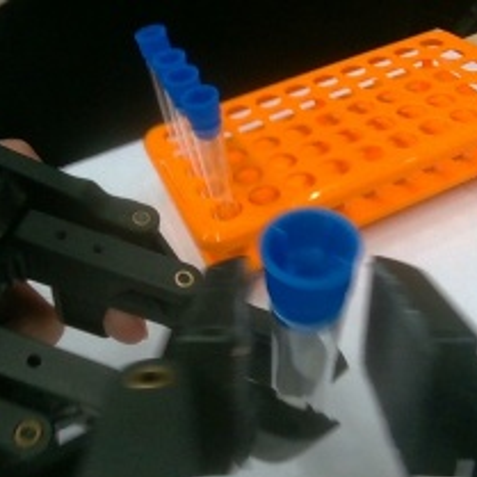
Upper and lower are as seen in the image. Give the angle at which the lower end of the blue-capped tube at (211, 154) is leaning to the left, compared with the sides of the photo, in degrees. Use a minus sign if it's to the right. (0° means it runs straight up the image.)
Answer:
-12
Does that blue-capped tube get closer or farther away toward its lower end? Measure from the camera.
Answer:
Farther away.
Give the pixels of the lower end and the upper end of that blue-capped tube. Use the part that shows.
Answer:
(225, 219) and (196, 85)
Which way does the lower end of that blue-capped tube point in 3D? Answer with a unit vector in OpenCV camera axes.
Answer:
(0.12, 0.63, 0.76)
